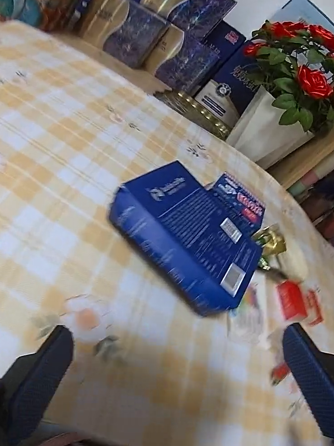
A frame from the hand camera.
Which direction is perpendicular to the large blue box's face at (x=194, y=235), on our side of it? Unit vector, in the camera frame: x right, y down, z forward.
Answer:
[0.57, -0.57, -0.60]
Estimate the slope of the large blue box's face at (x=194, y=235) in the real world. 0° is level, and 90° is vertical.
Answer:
0°
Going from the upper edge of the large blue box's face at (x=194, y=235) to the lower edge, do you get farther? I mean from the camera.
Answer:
Nope
